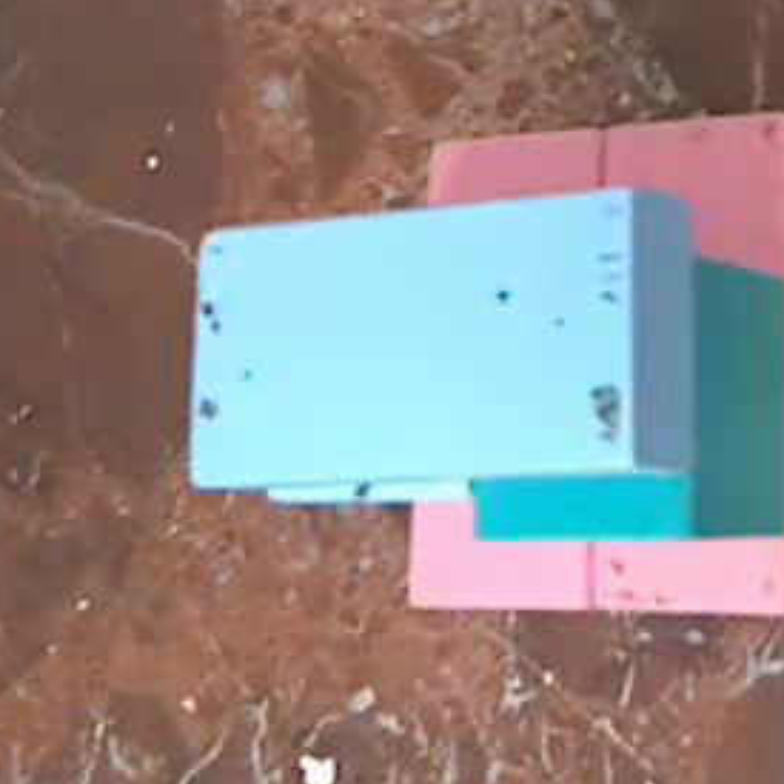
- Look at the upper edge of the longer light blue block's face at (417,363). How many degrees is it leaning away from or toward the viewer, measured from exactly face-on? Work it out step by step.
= Normal (right, down, forward): x=-0.59, y=-0.06, z=-0.80
Result: Away by 5°
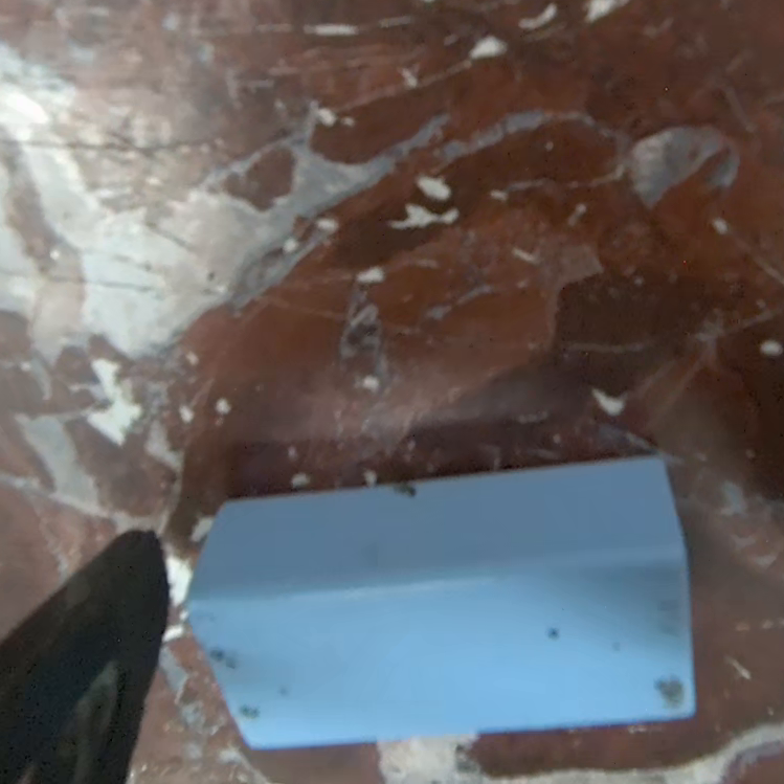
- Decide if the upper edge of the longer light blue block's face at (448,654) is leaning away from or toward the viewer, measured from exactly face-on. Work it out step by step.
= Normal (right, down, forward): x=-0.13, y=0.64, z=-0.76
Result: Toward
